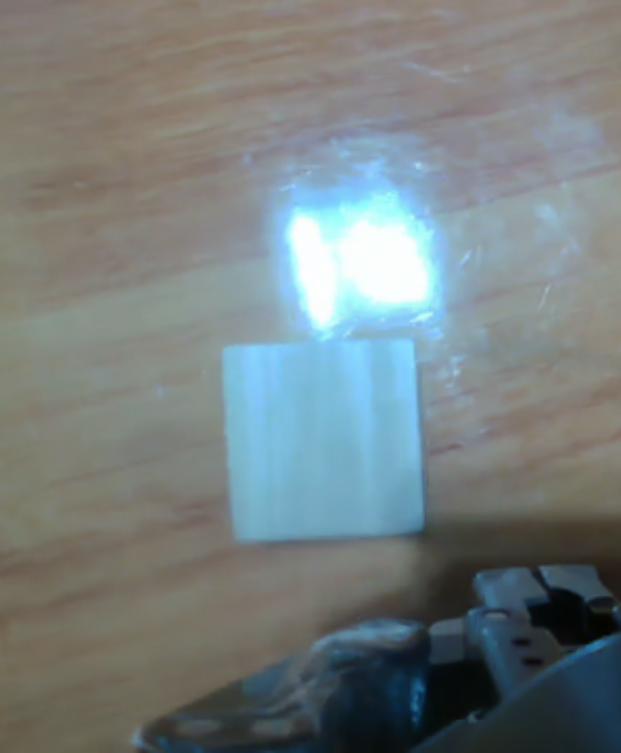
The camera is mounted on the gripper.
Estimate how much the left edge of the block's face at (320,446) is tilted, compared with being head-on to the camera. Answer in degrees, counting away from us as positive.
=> 5
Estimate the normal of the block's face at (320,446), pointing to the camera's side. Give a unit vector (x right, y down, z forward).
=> (-0.09, -0.01, -1.00)
